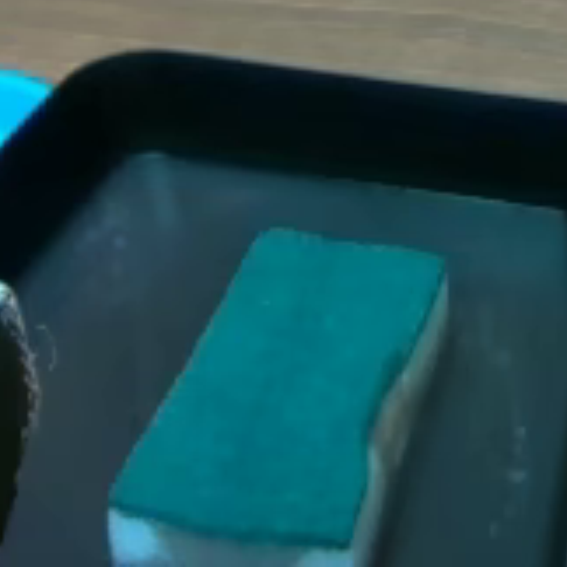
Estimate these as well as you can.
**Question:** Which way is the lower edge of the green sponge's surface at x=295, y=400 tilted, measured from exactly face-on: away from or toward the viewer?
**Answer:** Toward.

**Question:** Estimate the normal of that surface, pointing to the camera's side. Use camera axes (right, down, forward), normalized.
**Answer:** x=-0.09, y=-0.74, z=-0.67

